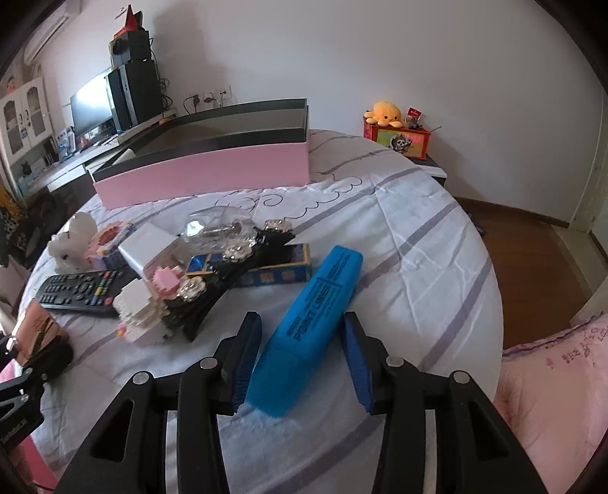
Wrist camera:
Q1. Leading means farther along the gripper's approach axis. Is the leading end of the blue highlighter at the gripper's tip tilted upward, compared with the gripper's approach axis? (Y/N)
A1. Y

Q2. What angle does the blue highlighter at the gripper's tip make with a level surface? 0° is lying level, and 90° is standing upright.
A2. 1 degree.

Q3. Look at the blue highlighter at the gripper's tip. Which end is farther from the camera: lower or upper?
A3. The upper end.

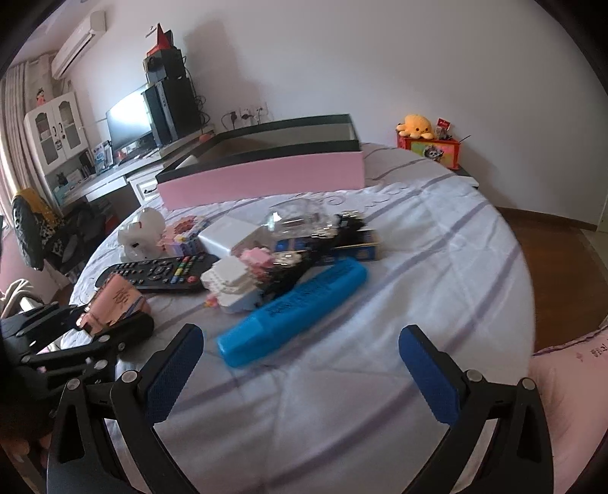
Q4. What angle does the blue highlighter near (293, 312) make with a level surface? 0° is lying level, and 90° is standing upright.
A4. 0 degrees.

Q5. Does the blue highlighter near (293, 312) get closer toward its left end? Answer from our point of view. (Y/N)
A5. Y

